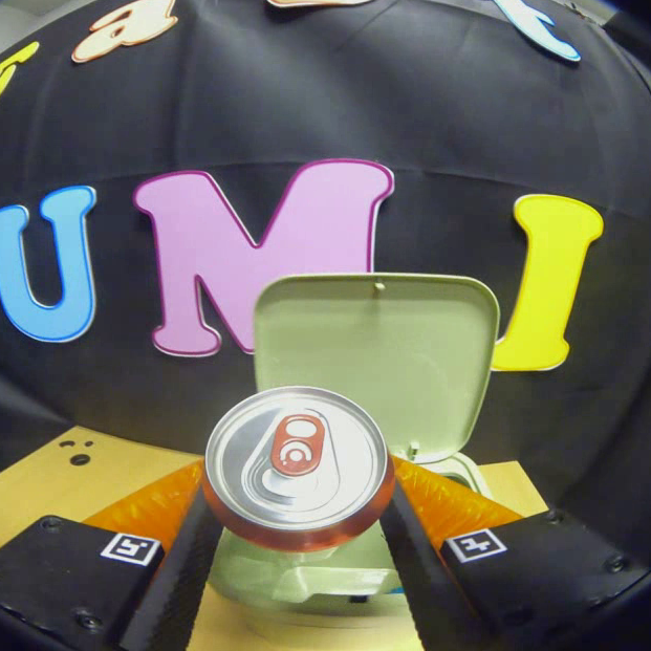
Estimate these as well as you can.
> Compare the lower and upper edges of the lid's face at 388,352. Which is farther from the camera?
lower
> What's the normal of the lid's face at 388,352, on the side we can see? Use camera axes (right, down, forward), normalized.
(-0.07, 0.27, -0.96)
